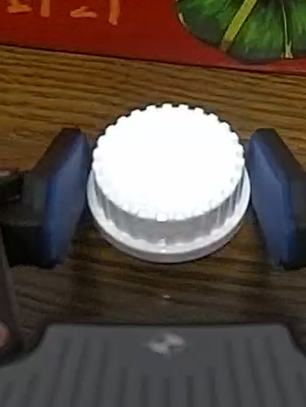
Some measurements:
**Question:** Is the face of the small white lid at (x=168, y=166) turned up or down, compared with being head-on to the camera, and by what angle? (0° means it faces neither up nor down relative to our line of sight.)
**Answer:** 39° up

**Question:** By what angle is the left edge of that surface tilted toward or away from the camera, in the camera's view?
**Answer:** 2° toward

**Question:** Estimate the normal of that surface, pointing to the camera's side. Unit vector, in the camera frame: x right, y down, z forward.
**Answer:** x=0.01, y=-0.58, z=-0.81

